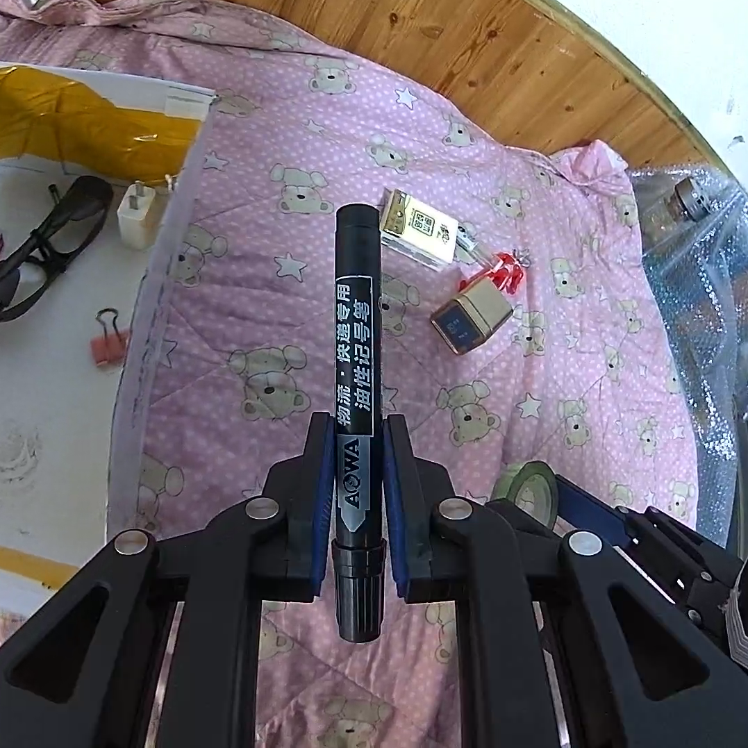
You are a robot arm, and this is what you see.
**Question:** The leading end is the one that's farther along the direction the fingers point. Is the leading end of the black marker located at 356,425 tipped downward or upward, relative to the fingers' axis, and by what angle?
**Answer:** up by 62 degrees

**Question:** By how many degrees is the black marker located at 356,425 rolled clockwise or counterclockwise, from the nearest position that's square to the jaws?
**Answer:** CCW by 1 degree

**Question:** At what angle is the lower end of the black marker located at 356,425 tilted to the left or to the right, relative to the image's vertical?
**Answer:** right by 1 degree

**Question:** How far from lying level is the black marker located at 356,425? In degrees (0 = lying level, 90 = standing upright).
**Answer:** 10 degrees

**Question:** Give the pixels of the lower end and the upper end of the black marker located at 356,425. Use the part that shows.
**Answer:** 359,643 and 354,204

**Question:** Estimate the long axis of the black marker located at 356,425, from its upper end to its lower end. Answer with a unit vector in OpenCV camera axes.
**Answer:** x=0.02, y=1.00, z=-0.08

